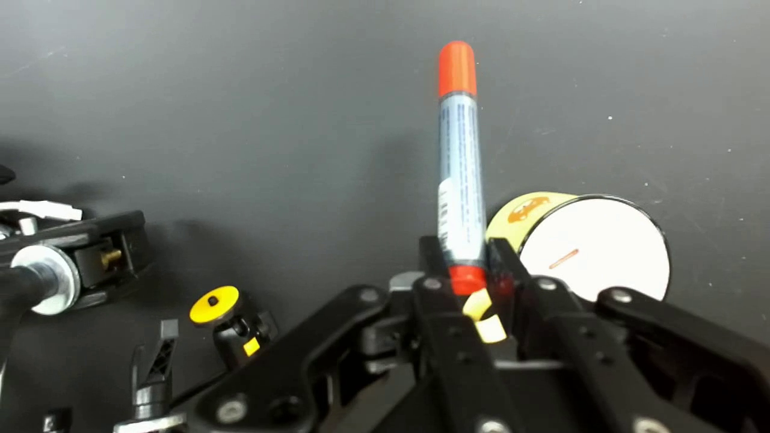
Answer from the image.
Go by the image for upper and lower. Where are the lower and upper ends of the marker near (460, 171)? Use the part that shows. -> (465, 295) and (455, 41)
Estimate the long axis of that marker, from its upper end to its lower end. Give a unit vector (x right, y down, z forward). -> x=-0.05, y=0.87, z=-0.48
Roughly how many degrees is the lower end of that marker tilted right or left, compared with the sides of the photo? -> 2 degrees right
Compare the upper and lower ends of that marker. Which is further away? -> the upper end
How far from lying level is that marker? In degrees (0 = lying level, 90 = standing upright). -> 36 degrees
